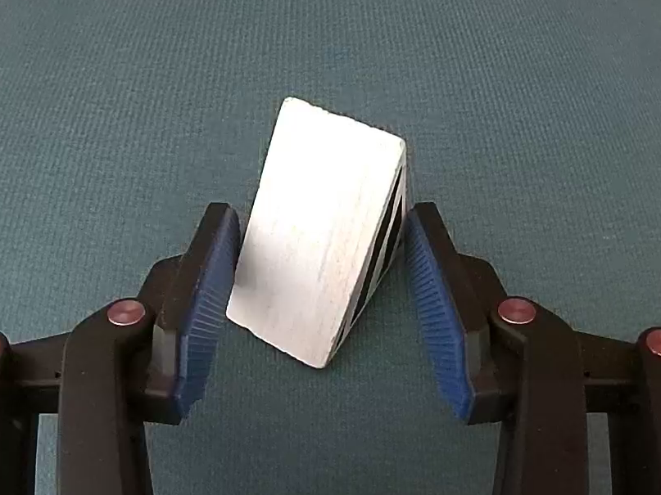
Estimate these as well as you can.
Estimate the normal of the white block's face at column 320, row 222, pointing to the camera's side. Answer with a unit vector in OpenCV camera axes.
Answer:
x=-0.48, y=0.22, z=-0.85
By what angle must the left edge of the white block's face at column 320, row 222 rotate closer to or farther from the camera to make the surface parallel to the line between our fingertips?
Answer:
turn it 30° closer to the camera
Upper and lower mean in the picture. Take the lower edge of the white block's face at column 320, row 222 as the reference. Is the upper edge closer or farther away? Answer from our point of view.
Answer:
closer
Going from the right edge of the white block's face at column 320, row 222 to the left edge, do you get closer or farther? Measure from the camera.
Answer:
farther
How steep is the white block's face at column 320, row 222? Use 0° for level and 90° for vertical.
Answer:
48°
